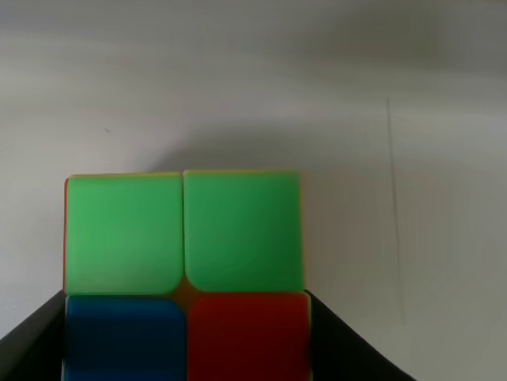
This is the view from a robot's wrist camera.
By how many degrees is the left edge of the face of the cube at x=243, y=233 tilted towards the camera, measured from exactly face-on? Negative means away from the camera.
9
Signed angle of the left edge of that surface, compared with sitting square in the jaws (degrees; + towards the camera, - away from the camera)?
0
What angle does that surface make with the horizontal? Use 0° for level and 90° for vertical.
9 degrees.
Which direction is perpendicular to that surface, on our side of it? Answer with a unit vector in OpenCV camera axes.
(0.17, -0.13, -0.98)
